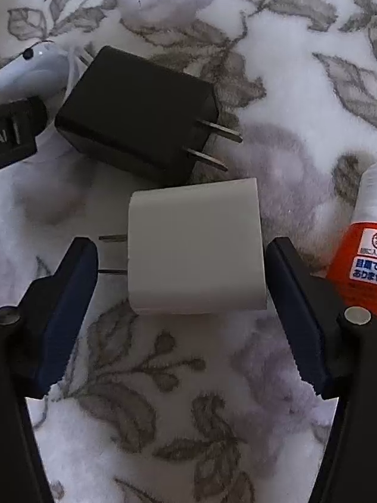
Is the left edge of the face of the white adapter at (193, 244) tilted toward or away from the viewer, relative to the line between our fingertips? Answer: Away
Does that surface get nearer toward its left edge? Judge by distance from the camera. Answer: No
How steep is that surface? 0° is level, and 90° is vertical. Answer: 3 degrees
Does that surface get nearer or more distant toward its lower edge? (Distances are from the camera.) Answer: Nearer
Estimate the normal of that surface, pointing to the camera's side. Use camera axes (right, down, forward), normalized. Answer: (-0.19, -0.13, -0.97)
